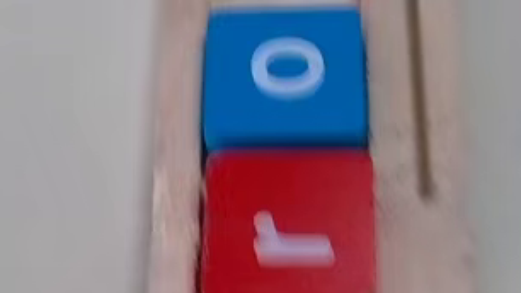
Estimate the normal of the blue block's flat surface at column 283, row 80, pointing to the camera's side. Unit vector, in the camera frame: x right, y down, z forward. (0.00, -0.61, -0.79)
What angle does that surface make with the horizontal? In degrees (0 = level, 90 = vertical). 1°
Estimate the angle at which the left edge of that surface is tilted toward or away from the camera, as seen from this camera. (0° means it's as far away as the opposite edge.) 2° toward the camera
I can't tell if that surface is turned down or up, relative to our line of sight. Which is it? up
